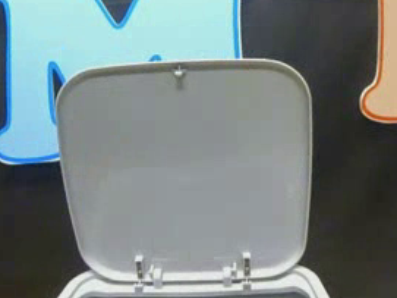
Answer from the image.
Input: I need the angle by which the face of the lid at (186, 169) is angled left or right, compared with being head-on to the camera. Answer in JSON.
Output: {"direction": "left", "degrees": 5}
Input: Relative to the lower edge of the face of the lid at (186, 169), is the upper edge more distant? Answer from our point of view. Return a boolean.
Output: False
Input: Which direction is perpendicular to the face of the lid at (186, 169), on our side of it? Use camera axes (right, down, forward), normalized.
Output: (-0.06, 0.27, -0.96)
